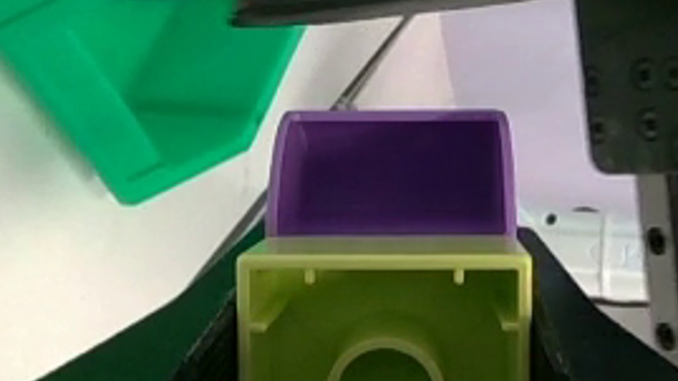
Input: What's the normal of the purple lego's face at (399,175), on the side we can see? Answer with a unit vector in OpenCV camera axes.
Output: (-0.13, -0.29, -0.95)
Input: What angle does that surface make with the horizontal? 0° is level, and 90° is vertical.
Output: 73 degrees
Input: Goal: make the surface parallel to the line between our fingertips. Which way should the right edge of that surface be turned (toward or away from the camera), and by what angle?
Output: turn it 2 degrees away from the camera
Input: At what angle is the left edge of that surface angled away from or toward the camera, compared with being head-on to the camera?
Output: 4 degrees away
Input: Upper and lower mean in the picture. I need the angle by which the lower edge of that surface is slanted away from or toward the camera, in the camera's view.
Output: 18 degrees toward
